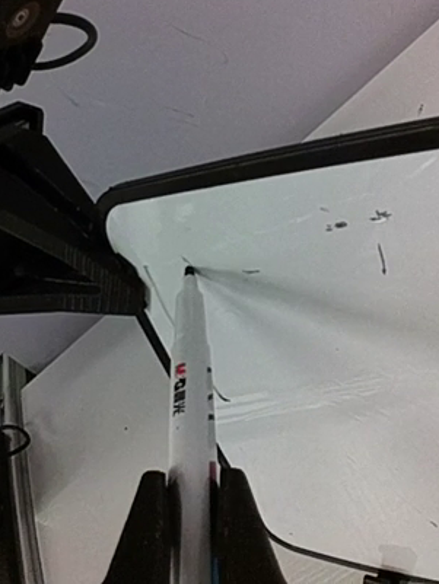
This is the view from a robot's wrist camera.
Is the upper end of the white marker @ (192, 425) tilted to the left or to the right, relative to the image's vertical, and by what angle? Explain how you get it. Ends: upper (192, 267); lower (192, 583)
Result: 0 degrees
